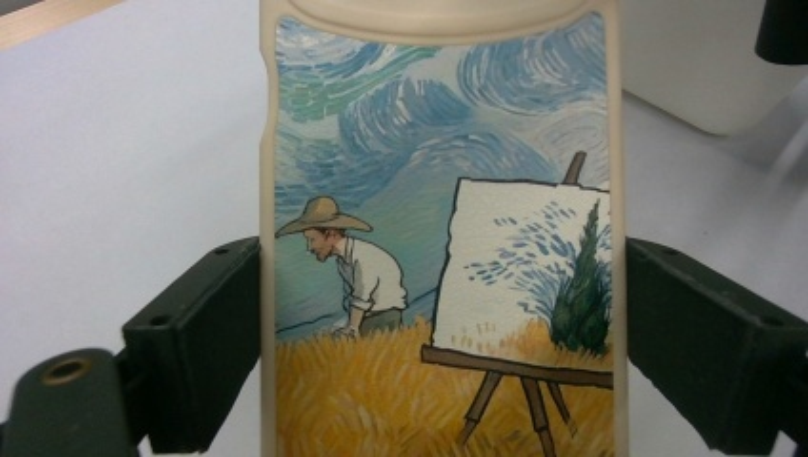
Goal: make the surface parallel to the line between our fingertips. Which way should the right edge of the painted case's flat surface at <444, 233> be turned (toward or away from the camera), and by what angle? Turn it away from the camera by 1°.
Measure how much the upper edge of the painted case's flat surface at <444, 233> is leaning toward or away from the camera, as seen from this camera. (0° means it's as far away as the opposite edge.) Away by 1°.
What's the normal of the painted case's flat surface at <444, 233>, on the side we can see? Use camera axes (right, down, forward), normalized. (-0.01, -0.03, -1.00)
